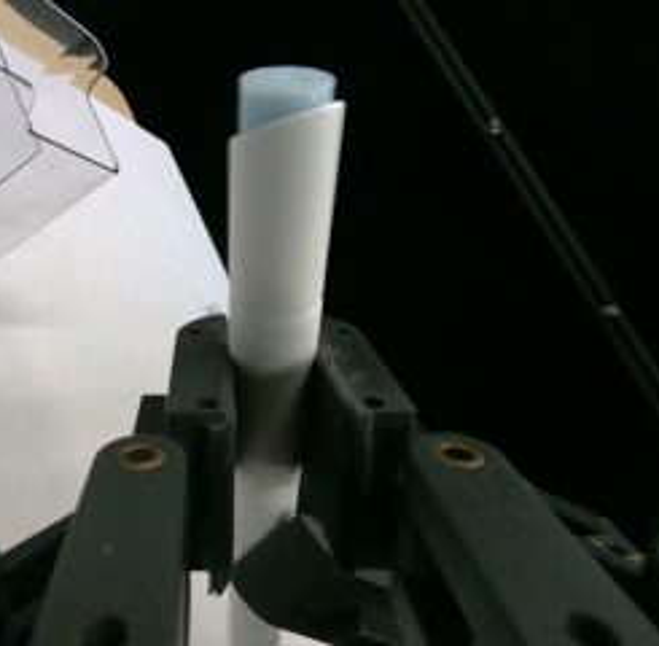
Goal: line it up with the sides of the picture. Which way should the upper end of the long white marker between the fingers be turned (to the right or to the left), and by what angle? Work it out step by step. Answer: Ends: upper 288,66; lower 260,560
Result: turn it 3 degrees left
